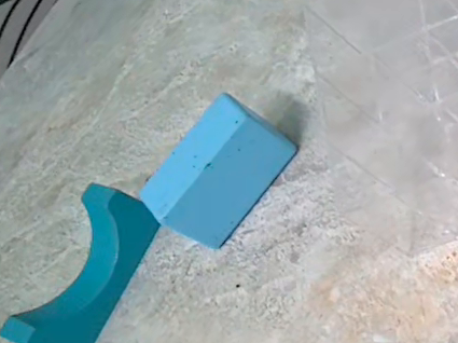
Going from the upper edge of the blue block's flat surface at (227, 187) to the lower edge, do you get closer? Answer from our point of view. Nope.
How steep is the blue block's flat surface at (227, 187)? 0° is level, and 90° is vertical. 58°.
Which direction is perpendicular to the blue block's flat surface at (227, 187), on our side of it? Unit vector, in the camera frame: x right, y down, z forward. [-0.19, 0.32, -0.93]
